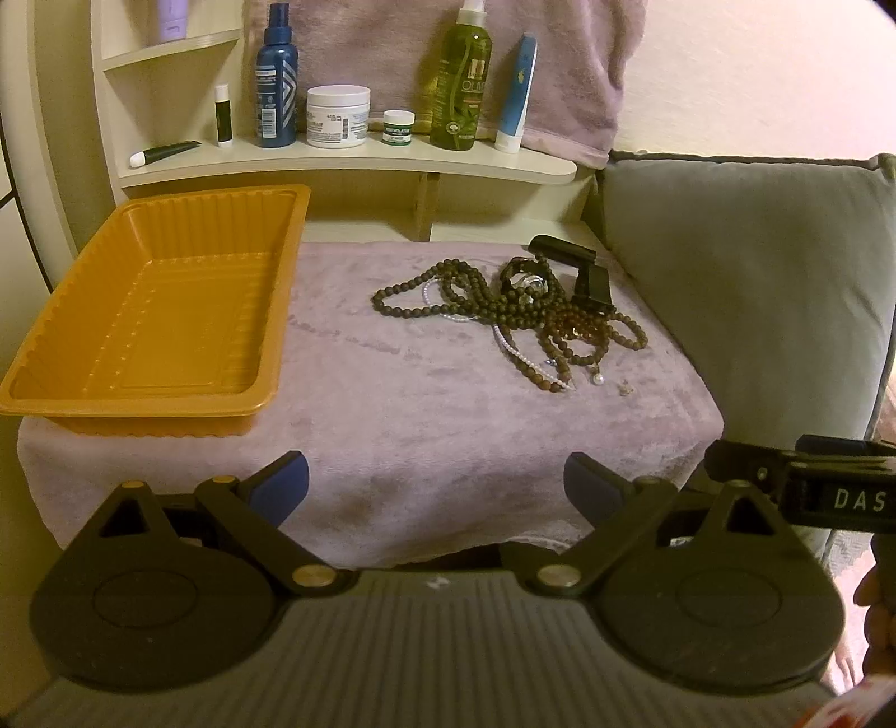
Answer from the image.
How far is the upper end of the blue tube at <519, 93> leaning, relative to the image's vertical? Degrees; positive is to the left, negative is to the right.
-13

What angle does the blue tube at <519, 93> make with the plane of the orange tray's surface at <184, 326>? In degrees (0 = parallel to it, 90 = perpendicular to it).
83°

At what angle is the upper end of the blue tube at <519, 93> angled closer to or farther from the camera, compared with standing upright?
5° farther

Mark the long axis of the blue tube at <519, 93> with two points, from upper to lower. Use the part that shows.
<532, 34> and <505, 152>

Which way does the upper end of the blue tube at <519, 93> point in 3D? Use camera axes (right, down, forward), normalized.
x=0.17, y=-0.74, z=-0.65

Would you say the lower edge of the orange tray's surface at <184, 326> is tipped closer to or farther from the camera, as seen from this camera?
closer

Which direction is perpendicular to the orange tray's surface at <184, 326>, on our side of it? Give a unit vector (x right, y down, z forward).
x=0.15, y=-0.66, z=-0.74

